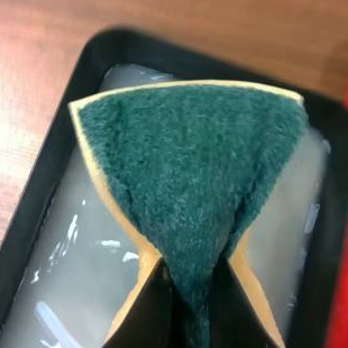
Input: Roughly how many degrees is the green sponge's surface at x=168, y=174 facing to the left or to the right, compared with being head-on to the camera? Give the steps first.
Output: Normal (right, down, forward): x=-0.01, y=-0.01, z=-1.00
Result: 1 degree left
